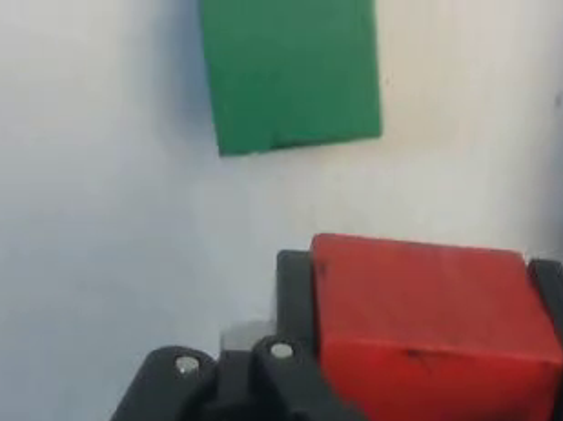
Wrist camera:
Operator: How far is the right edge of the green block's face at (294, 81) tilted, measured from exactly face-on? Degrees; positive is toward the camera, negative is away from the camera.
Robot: 0
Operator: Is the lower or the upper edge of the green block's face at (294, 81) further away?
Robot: lower
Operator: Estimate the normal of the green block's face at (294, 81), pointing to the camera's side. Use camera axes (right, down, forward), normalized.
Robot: [-0.01, 0.36, -0.93]
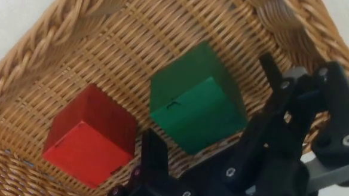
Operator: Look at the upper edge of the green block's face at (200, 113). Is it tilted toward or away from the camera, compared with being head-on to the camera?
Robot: toward
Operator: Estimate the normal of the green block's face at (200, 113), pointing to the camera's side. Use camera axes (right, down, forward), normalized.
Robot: [0.02, 0.55, -0.83]
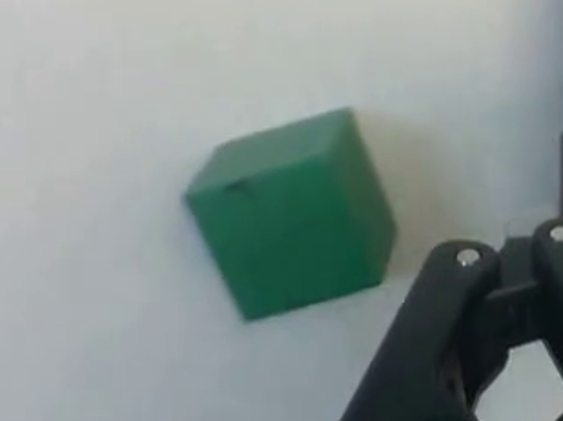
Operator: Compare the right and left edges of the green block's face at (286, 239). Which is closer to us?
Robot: right
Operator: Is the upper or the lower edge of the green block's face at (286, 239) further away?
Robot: lower
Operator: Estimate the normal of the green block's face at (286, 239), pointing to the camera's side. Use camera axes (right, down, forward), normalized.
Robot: [-0.18, 0.38, -0.91]
